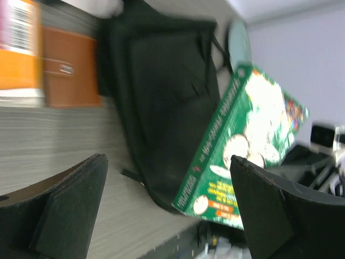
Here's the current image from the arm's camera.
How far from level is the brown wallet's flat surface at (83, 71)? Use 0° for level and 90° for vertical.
2°
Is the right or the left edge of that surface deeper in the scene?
right
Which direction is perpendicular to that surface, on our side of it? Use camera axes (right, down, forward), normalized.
x=0.77, y=0.05, z=-0.63
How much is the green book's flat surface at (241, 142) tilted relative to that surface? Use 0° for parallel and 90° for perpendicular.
27°
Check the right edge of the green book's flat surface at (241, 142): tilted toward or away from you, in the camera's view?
away
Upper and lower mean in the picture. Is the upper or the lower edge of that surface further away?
lower
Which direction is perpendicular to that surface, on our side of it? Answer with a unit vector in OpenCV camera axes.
x=0.41, y=0.18, z=-0.89
